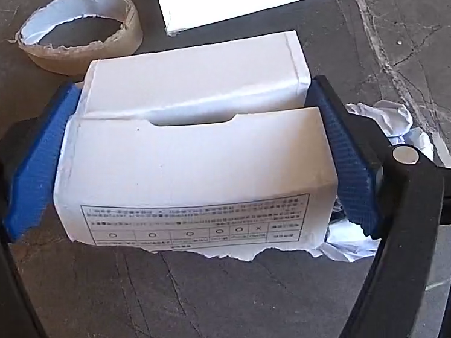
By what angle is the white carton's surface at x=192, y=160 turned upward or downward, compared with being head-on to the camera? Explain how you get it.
Normal (right, down, forward): (-0.01, -0.43, -0.90)
Result: Upward by 27 degrees

